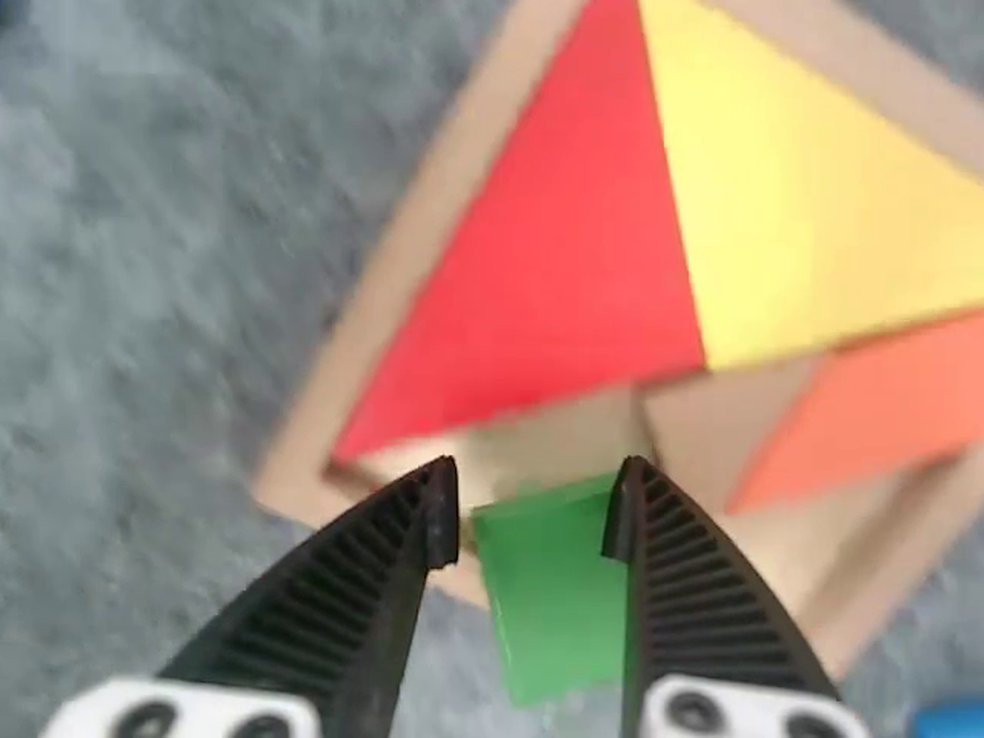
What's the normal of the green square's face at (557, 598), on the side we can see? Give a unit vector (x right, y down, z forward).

(0.06, 0.25, -0.97)

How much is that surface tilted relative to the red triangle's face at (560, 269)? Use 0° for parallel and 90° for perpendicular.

4°.

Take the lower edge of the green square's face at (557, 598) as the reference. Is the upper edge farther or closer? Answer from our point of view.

Closer.

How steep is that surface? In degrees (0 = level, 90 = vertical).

4°.

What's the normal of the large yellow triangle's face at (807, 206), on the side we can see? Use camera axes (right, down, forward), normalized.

(0.03, 0.22, -0.97)

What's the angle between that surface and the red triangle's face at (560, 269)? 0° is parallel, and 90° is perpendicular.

3°.

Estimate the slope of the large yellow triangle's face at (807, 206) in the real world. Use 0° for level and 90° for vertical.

4°.

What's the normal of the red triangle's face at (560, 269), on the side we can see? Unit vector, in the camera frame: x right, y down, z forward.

(-0.01, 0.26, -0.97)

